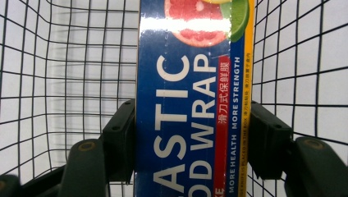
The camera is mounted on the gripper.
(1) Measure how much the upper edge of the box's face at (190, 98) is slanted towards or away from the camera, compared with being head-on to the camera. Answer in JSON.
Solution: {"direction": "towards", "degrees": 1}
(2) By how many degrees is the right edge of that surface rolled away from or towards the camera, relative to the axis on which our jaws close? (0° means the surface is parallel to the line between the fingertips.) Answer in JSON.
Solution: {"direction": "towards", "degrees": 1}
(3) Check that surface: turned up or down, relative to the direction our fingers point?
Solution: up
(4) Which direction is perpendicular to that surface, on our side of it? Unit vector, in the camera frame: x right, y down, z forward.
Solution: [-0.01, 0.01, -1.00]
